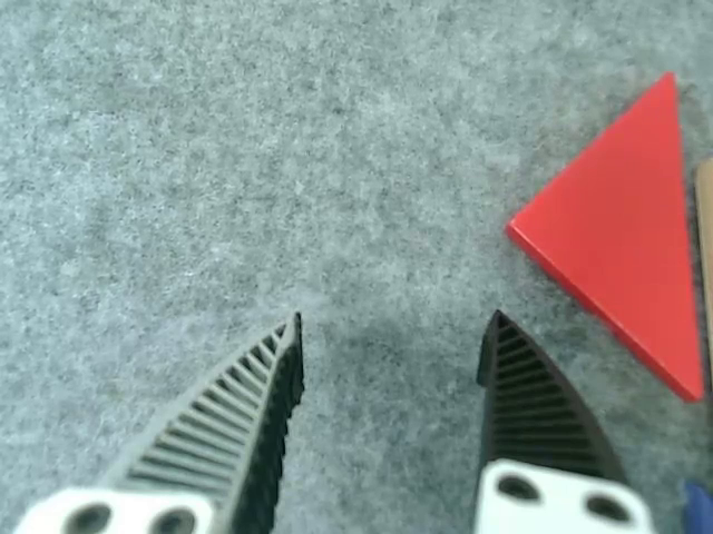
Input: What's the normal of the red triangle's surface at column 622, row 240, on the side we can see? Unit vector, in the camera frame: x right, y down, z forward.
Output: [-0.05, -0.22, -0.97]
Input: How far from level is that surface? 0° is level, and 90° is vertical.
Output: 1°
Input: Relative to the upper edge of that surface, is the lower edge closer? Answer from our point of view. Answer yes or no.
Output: yes
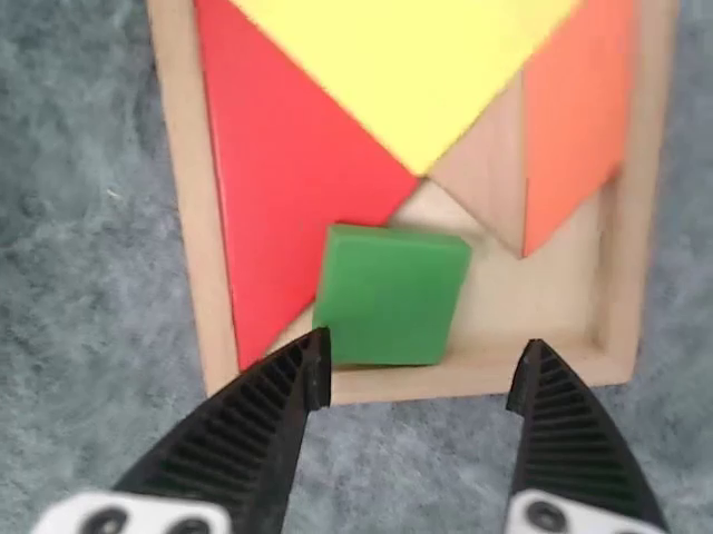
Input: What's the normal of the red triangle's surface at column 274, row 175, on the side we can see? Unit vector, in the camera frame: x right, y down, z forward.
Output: [0.05, 0.30, -0.95]
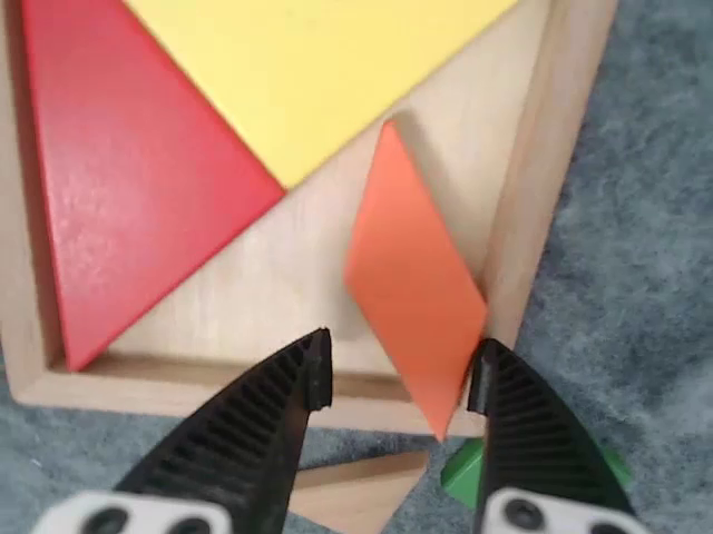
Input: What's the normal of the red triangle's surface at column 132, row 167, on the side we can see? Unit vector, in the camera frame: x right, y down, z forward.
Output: [-0.05, 0.37, -0.93]
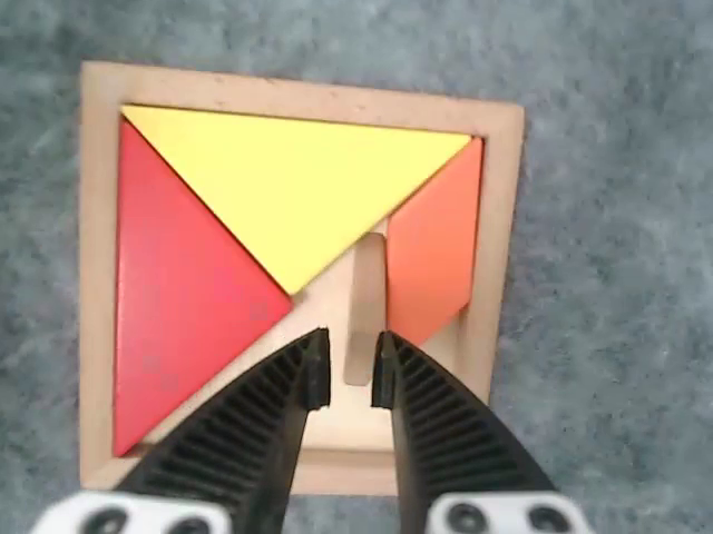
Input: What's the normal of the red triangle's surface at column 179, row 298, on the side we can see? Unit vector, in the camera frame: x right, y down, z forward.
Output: [0.04, 0.14, -0.99]
